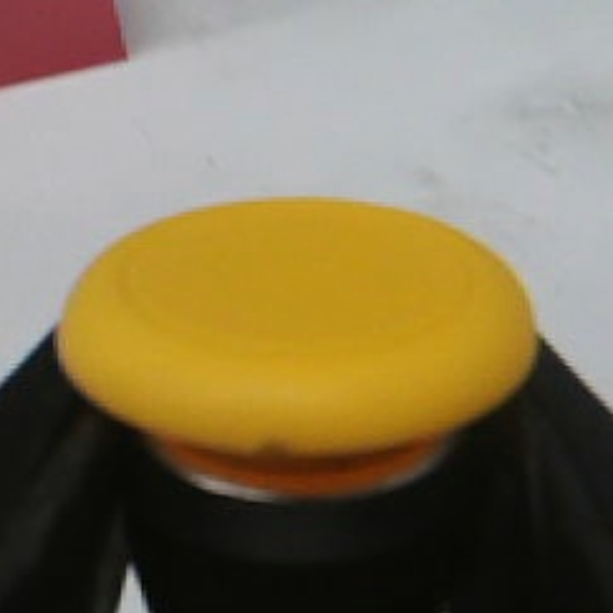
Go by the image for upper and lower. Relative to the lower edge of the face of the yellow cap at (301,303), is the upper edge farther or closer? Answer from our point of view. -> farther
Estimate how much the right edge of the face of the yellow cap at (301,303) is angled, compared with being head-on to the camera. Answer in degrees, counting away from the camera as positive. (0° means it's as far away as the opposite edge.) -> 1
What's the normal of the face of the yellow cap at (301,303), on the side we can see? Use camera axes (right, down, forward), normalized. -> (0.01, -0.90, -0.44)
